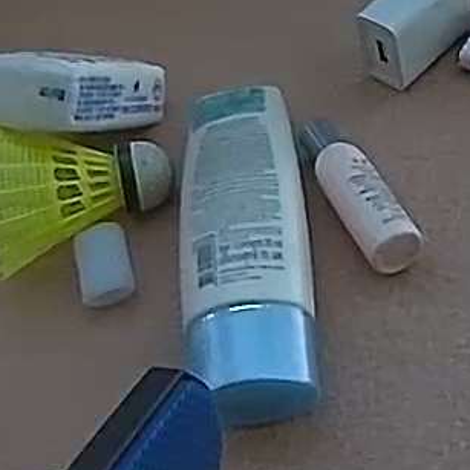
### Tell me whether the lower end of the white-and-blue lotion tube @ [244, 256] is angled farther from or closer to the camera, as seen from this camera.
closer to the camera

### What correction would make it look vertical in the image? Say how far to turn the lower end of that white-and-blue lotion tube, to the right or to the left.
turn it 5 deg to the left

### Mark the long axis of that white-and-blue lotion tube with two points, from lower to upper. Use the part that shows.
[263, 425] and [232, 86]

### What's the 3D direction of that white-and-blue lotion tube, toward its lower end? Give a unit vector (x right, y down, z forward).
[0.05, 0.76, -0.64]

